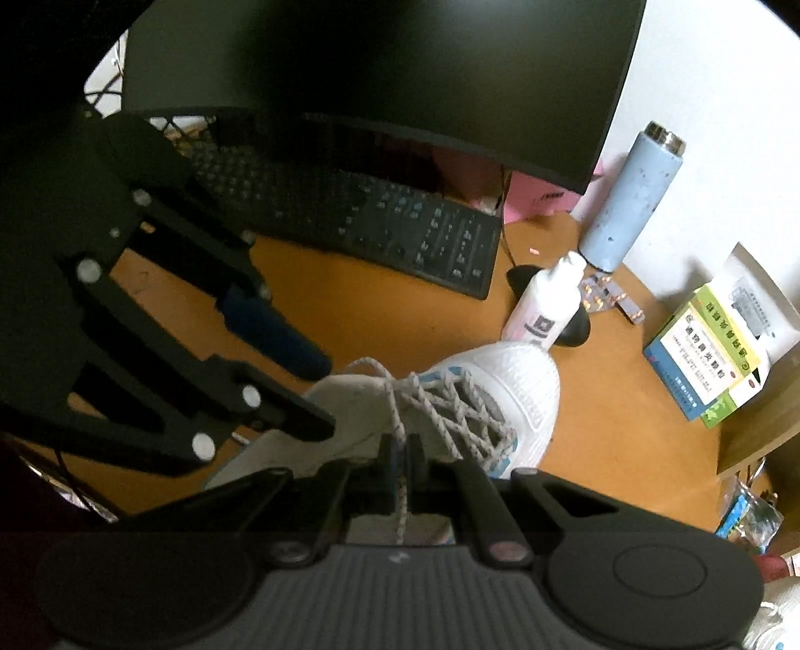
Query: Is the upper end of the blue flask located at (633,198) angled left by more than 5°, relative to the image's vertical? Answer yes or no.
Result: No
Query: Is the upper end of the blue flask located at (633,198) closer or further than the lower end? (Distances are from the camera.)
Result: Closer
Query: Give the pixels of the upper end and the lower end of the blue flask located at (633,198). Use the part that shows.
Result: (669,130) and (592,265)
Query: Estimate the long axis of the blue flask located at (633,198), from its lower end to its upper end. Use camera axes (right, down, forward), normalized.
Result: x=0.18, y=-0.65, z=-0.74
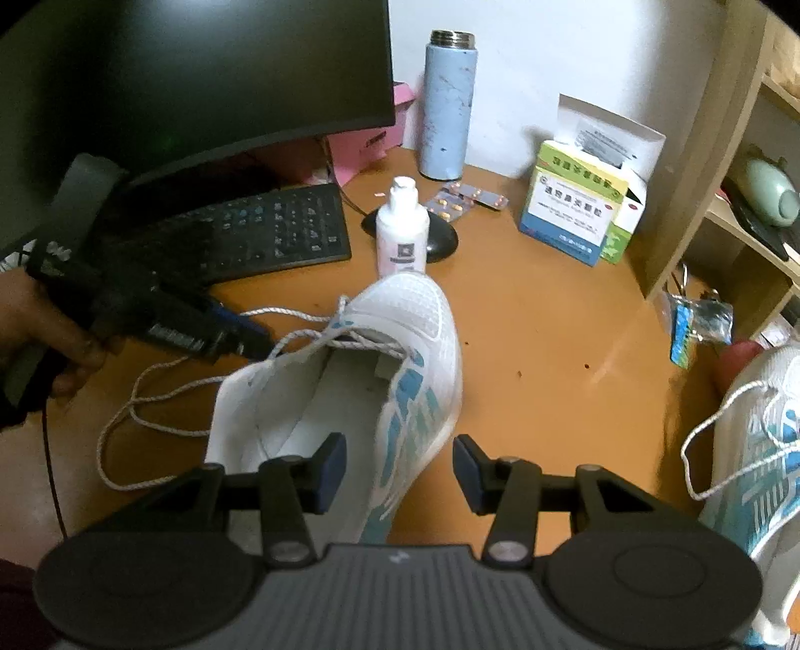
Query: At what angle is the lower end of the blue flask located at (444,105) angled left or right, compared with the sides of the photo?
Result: Left by 4°
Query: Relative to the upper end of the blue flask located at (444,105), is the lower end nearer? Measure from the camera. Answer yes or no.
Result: No
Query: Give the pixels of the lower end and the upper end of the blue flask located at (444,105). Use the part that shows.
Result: (438,181) and (450,30)
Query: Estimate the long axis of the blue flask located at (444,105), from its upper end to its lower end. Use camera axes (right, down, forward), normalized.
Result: x=-0.02, y=0.64, z=0.76
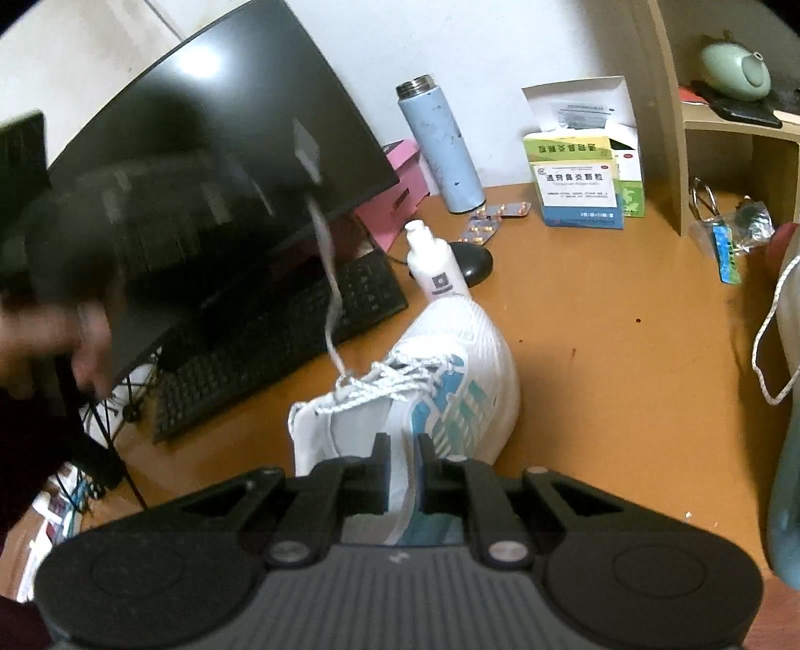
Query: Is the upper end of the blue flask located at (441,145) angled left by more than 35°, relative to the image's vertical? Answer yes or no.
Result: No
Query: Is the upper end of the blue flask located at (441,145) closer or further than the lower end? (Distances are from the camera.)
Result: Closer
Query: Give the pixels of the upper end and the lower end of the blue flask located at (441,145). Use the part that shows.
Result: (411,79) and (468,212)
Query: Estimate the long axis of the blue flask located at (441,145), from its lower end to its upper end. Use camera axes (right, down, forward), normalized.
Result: x=-0.40, y=-0.69, z=-0.60
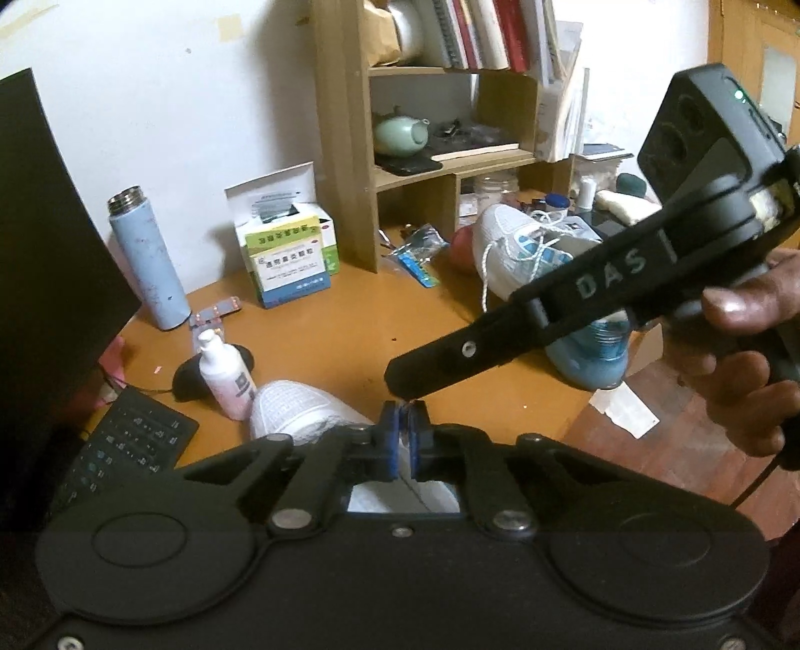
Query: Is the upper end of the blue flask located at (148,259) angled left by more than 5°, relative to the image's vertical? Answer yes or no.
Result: Yes
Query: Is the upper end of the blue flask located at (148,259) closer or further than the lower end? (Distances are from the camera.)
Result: Closer
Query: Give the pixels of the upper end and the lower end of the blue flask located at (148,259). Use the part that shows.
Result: (123,191) and (178,325)
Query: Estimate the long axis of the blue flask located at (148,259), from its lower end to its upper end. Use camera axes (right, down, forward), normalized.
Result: x=-0.05, y=-0.76, z=-0.65
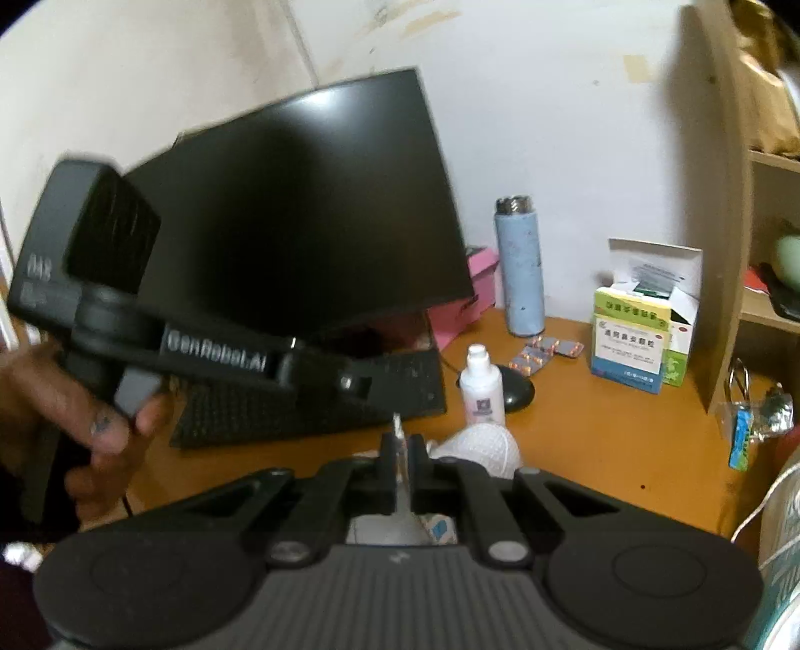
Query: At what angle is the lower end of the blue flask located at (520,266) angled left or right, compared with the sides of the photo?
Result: Right by 5°
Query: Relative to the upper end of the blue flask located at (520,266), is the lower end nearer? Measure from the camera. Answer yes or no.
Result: No
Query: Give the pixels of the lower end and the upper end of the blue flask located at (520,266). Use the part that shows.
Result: (524,336) and (513,196)
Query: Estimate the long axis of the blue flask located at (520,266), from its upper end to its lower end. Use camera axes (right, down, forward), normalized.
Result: x=0.20, y=0.89, z=0.42
